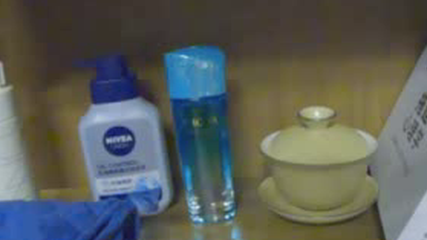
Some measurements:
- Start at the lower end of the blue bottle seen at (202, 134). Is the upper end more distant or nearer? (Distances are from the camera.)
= Nearer
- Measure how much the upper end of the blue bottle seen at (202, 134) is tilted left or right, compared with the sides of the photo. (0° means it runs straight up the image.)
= 6° left
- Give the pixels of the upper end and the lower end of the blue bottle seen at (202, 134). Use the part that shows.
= (194, 46) and (213, 222)
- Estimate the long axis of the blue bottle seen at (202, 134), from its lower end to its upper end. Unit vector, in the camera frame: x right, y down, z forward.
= x=-0.08, y=-0.94, z=-0.32
